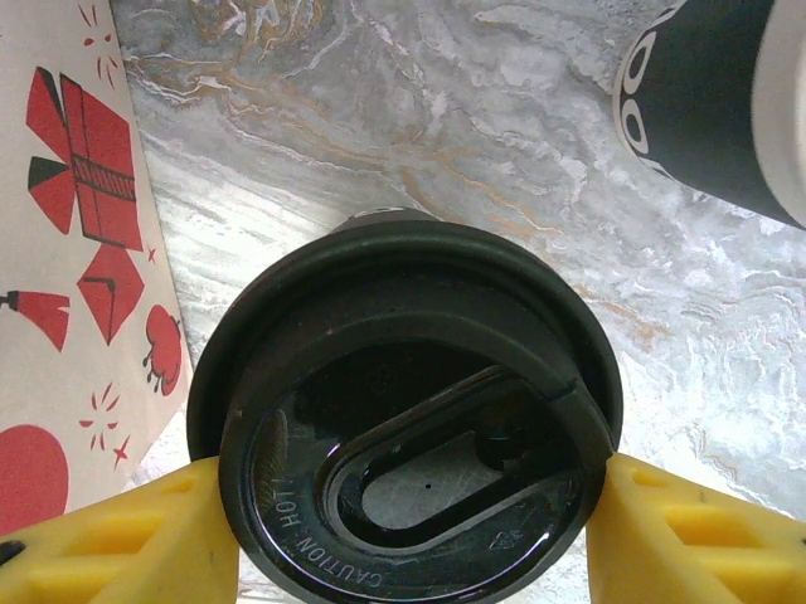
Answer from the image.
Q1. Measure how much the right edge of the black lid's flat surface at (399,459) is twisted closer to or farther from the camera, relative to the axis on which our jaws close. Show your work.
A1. Normal (right, down, forward): [0.08, 0.31, -0.95]
Line between the fingertips: [1.00, -0.02, -0.01]
Result: 4° farther.

